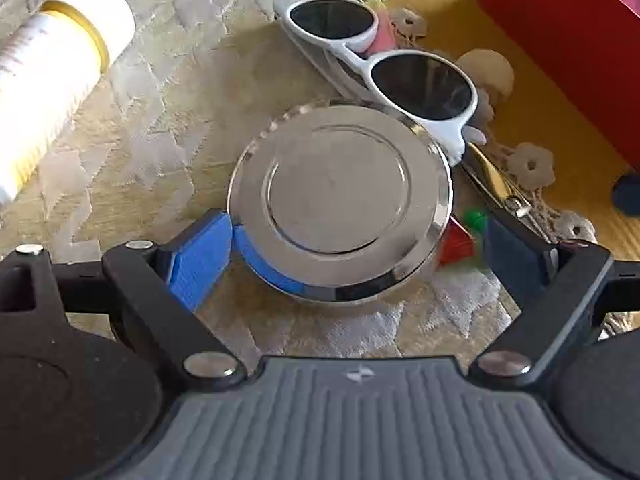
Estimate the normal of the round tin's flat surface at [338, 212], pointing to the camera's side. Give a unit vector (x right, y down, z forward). x=-0.13, y=-0.26, z=-0.96
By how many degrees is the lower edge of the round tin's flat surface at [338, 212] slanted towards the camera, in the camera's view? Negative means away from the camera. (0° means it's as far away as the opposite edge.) 18
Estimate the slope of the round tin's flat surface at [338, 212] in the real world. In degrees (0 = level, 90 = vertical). 15°
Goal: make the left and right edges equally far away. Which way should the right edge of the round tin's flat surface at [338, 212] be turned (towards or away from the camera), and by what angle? Turn it 6° away from the camera
